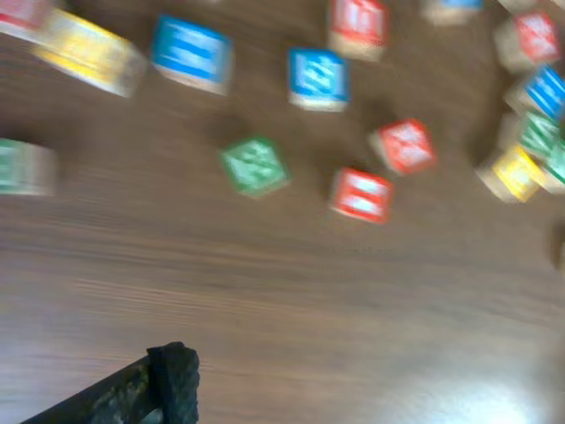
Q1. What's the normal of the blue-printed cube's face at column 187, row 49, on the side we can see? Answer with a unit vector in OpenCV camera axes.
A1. x=0.02, y=-0.01, z=-1.00

